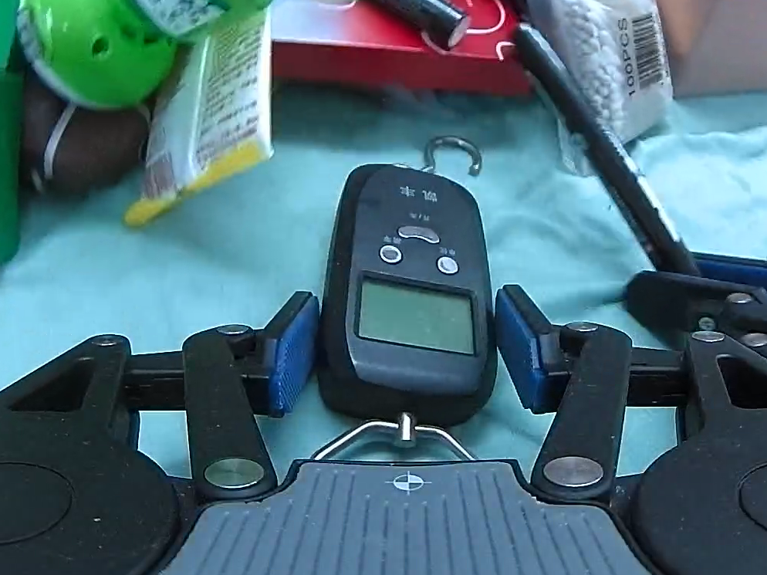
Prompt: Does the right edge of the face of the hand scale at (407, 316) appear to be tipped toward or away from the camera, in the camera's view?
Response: Away from the camera.

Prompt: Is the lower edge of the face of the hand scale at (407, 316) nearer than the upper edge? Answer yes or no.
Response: Yes.

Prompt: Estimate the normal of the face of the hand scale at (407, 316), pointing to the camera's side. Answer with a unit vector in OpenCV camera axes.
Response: x=0.19, y=-0.55, z=-0.82

